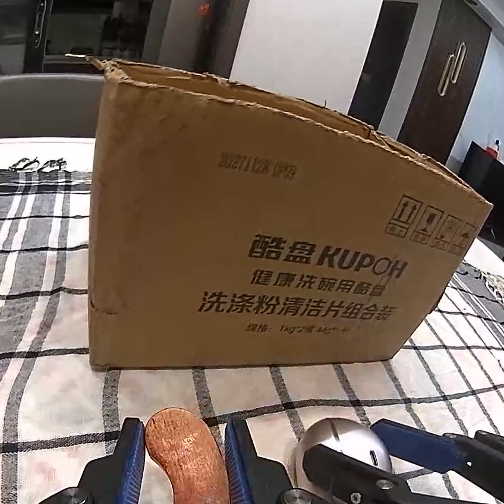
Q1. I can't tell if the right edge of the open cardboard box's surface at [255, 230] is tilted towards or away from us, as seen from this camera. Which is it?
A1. Away

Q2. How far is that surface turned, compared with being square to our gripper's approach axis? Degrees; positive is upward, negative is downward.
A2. -33

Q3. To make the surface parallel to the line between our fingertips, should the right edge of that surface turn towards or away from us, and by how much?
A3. Turn it 10 degrees towards us

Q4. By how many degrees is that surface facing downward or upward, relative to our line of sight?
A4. 33 degrees down

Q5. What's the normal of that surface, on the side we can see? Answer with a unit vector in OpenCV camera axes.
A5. x=0.31, y=0.56, z=-0.77

